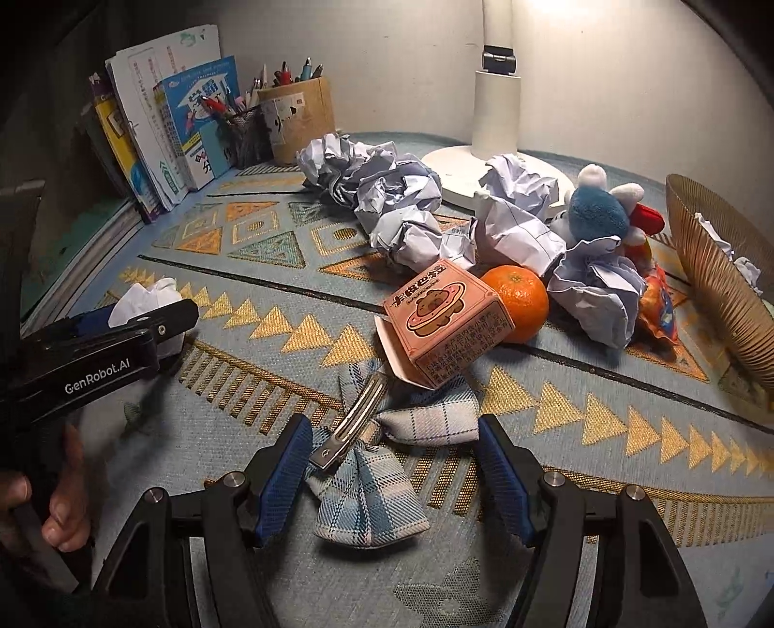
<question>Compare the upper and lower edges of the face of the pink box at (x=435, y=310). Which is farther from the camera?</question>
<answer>upper</answer>
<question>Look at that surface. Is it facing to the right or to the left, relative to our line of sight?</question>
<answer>left</answer>
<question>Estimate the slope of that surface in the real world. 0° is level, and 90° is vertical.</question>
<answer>26 degrees</answer>
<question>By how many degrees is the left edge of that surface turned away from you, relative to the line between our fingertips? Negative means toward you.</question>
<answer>31</answer>
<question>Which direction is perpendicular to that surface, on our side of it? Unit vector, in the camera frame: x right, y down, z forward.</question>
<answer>(-0.52, -0.59, -0.62)</answer>
